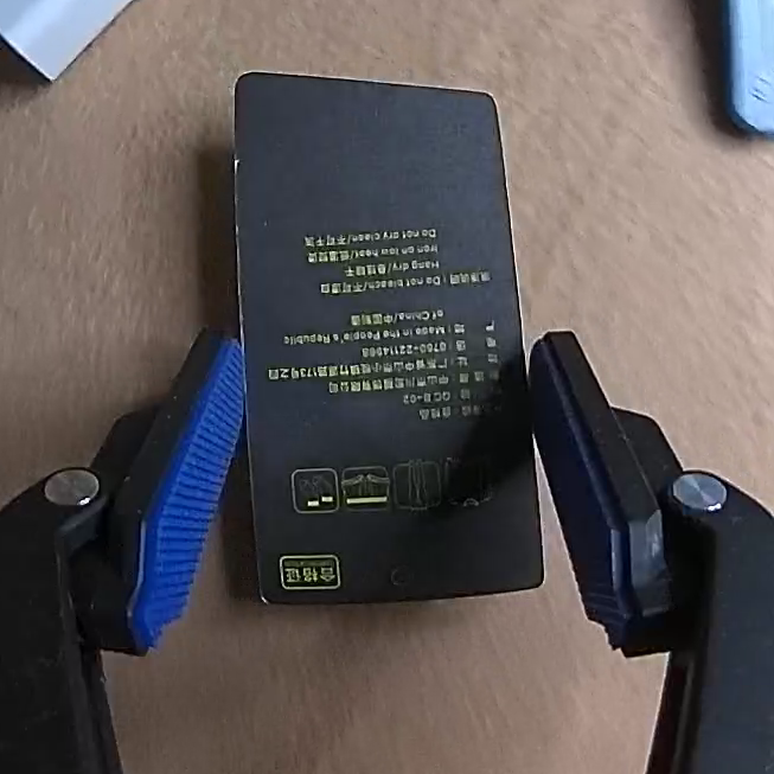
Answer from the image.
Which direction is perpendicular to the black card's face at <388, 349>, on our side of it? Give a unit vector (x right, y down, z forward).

(-0.02, 0.00, -1.00)

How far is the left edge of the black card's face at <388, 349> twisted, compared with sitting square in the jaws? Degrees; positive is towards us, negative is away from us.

-1

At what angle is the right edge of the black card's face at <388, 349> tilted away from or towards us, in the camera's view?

1° towards.

